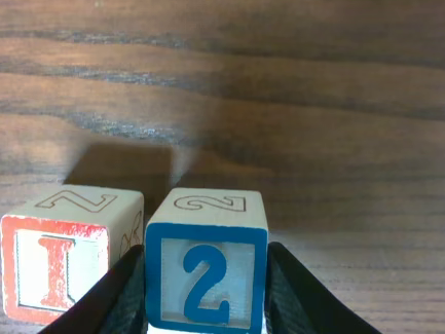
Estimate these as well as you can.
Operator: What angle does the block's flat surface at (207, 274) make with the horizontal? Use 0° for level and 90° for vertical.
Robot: 4 deg
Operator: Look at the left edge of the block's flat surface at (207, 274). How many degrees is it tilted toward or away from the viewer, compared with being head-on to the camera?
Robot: away by 5 deg
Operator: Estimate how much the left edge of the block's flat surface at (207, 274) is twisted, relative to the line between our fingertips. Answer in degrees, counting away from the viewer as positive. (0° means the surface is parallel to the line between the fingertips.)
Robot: 5
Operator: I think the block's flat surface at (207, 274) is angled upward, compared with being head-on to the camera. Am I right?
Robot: nope
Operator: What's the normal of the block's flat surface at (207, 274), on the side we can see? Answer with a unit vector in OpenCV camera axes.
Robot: [-0.03, 0.14, -0.99]
